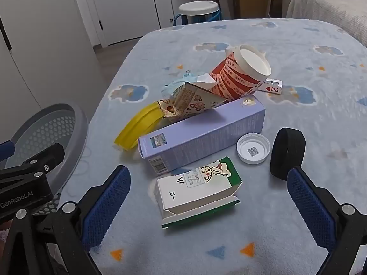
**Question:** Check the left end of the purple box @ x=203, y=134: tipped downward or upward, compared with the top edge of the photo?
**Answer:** Down

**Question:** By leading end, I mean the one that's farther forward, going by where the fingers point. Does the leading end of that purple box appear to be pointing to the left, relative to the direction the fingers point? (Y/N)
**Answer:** N

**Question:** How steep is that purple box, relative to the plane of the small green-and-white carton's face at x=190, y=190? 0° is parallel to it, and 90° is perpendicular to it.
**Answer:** 4°

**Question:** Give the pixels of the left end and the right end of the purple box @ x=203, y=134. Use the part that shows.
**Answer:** x=143, y=161 and x=263, y=105

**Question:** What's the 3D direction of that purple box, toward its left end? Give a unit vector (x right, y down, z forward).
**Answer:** x=-0.91, y=0.42, z=-0.07

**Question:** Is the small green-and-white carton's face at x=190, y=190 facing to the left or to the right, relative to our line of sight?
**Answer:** Left

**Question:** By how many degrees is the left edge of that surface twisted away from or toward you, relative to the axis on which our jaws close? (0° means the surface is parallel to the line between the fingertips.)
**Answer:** Away by 5°

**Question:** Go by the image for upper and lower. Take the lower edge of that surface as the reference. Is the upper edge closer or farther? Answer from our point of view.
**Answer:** Farther

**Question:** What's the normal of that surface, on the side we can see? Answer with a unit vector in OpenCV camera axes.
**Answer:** x=-0.17, y=-0.67, z=-0.73

